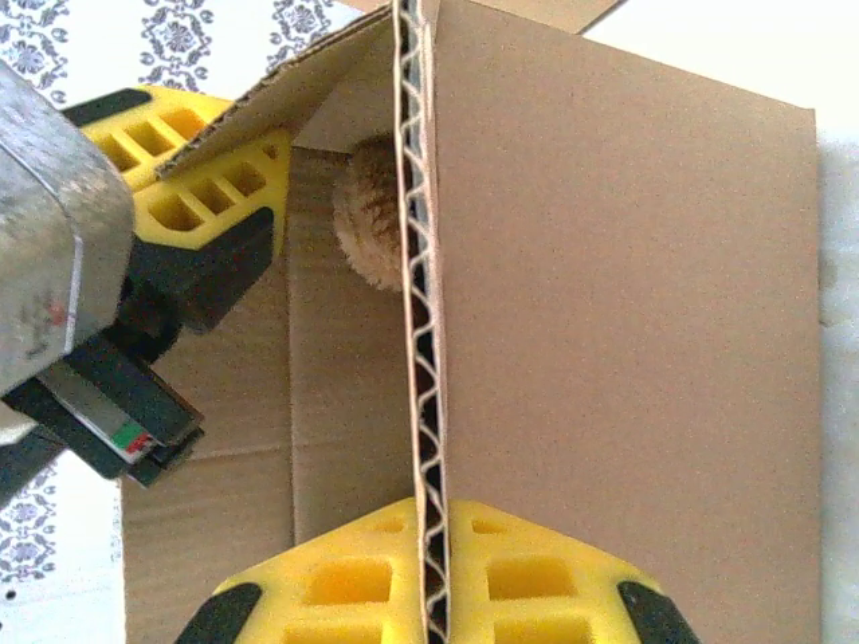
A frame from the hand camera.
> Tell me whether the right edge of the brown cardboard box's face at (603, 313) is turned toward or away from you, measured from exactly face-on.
away
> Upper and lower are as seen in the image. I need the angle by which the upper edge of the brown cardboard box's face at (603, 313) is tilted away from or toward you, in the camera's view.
3° away
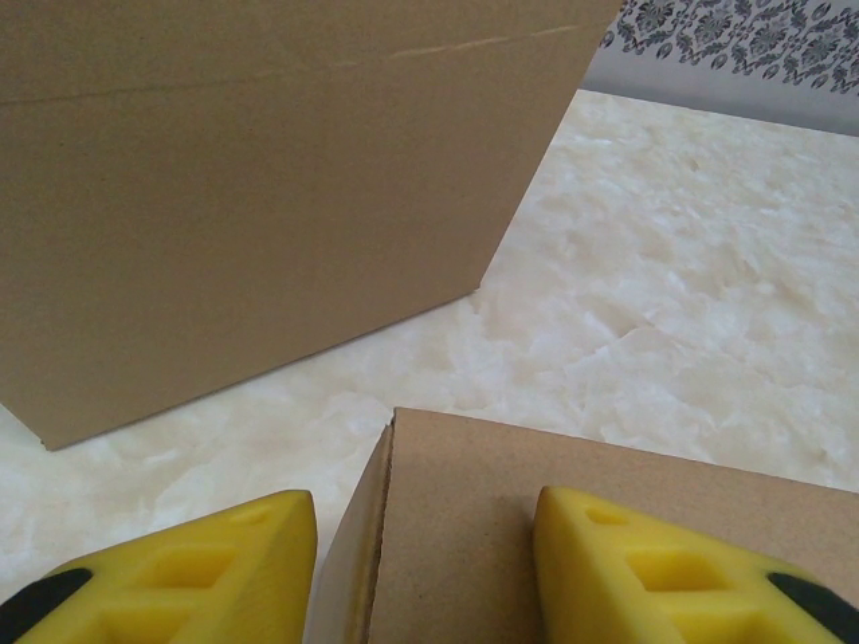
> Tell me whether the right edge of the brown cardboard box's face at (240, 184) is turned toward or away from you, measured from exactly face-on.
away
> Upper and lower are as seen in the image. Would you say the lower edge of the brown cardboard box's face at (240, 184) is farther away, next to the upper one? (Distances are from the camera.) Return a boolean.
true
